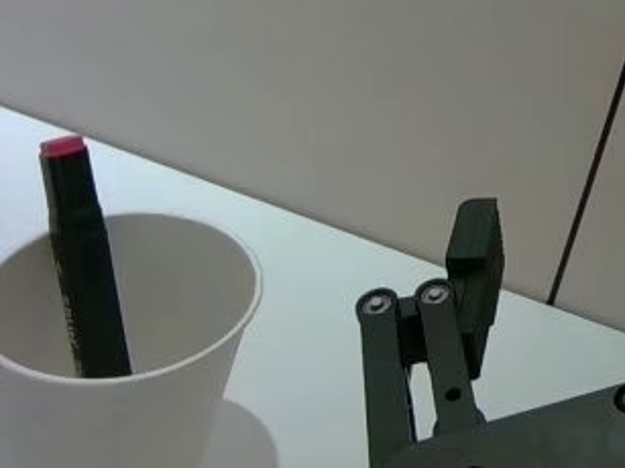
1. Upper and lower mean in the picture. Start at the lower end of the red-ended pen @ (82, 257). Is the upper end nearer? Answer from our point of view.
yes
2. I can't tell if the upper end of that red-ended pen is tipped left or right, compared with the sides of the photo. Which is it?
left
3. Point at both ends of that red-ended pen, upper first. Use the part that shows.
(58, 138) and (107, 382)
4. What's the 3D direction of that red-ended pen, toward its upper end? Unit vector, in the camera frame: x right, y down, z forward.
(-0.21, -0.93, -0.29)
